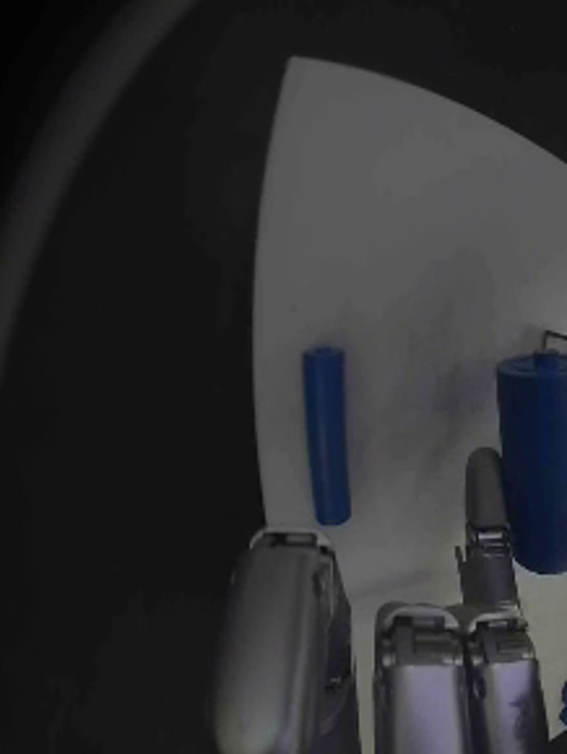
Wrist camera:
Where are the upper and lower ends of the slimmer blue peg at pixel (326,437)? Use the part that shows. (322,346) and (335,525)
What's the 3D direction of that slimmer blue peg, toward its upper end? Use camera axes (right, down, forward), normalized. x=-0.10, y=-0.98, z=-0.15
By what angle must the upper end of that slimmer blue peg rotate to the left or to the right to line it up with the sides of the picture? Turn it 4° right
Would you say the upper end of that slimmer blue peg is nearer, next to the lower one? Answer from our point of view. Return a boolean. True
